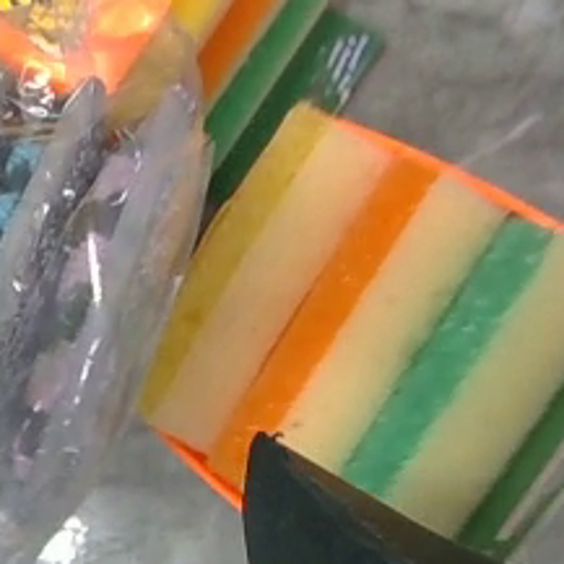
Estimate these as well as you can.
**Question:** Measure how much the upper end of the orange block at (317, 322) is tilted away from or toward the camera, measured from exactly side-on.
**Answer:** 0 degrees.

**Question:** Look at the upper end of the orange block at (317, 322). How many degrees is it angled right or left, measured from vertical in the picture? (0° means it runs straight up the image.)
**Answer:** Right by 33 degrees.

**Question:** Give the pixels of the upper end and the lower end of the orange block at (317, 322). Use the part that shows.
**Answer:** (421, 162) and (220, 473)

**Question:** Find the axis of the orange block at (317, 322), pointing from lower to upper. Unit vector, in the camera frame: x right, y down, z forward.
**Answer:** x=0.52, y=-0.85, z=0.01

